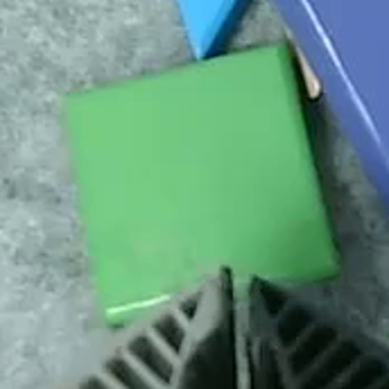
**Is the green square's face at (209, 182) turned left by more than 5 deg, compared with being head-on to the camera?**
Yes.

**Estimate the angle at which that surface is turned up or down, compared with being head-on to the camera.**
Up by 11 deg.

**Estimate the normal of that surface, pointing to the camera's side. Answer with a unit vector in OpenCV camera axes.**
x=-0.27, y=-0.17, z=-0.95

